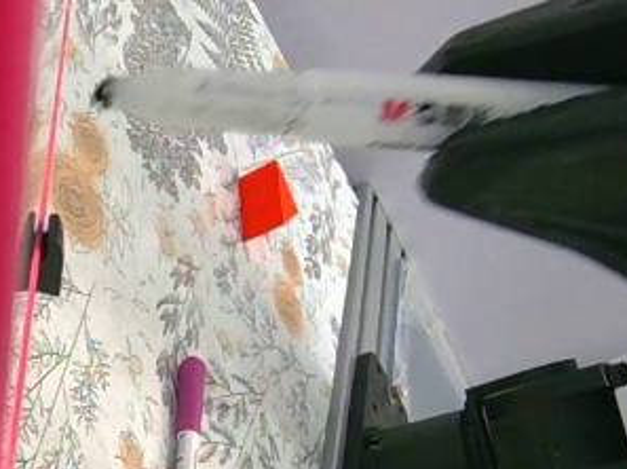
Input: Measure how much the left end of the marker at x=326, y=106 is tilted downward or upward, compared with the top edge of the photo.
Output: upward by 1 deg
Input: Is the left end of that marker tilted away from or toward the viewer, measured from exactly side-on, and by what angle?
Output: toward the viewer by 11 deg
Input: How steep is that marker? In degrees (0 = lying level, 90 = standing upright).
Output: 51 deg
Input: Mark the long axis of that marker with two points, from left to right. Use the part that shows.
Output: x=93, y=101 and x=597, y=111
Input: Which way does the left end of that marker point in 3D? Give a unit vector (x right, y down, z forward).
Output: [-0.98, -0.09, -0.20]
